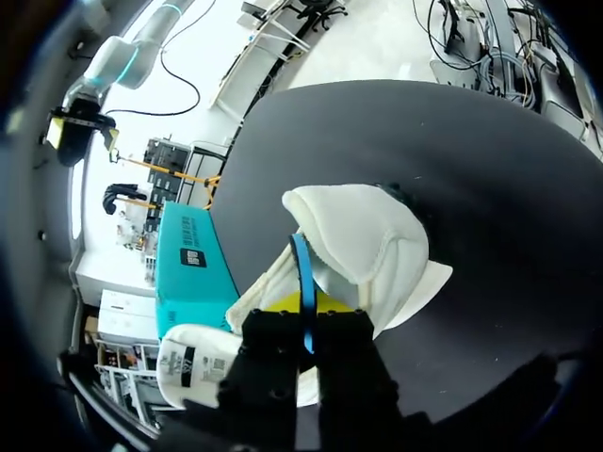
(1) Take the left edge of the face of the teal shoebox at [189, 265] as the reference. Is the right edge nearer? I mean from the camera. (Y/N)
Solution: N
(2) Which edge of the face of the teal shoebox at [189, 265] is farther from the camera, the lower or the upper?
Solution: upper
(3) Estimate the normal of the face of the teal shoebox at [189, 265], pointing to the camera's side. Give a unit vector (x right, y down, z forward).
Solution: x=0.44, y=-0.86, z=-0.28
